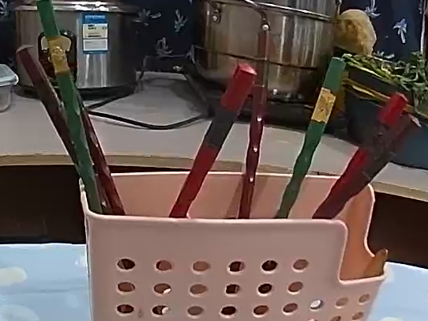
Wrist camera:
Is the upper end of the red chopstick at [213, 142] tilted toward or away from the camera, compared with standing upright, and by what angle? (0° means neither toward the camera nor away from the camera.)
Toward by 15 degrees
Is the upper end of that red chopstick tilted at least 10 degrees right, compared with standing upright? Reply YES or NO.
YES
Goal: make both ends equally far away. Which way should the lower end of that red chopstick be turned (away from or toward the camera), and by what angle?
Turn it toward the camera by 31 degrees
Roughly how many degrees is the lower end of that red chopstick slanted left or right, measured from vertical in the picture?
Left by 26 degrees
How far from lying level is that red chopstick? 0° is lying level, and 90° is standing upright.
67 degrees
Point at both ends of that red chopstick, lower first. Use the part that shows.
[175, 219] and [249, 65]
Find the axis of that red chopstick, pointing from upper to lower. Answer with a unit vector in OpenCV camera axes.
x=-0.39, y=0.76, z=0.52
